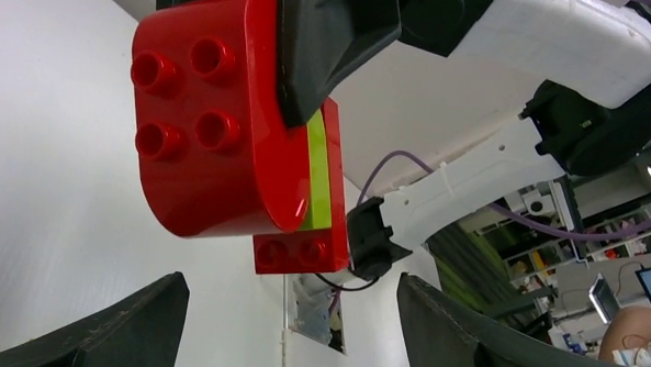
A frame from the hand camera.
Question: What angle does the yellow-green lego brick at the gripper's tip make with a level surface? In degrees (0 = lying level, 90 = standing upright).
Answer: 26 degrees

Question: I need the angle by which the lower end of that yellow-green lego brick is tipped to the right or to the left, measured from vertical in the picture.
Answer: right by 2 degrees

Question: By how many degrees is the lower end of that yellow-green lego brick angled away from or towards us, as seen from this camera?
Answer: away by 1 degree

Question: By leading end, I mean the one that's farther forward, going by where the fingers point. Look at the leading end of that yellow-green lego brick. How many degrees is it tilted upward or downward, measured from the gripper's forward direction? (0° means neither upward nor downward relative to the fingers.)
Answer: up by 48 degrees

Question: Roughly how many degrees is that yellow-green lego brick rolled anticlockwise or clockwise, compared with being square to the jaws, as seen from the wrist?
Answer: anticlockwise by 3 degrees

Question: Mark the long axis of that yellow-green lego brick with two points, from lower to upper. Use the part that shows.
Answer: (321, 229) and (315, 110)

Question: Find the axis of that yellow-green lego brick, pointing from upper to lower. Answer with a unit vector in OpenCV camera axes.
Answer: (0.04, 1.00, 0.04)

